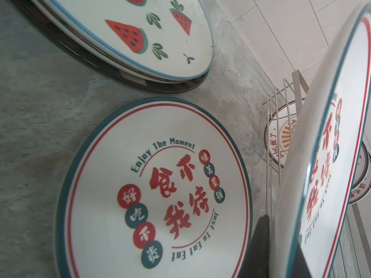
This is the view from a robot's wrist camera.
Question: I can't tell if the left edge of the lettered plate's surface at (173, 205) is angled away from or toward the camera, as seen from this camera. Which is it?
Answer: Toward the camera.

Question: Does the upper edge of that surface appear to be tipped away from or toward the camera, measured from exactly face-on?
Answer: Away from the camera.

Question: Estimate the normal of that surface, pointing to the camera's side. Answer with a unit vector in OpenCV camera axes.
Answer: (0.63, -0.29, -0.72)

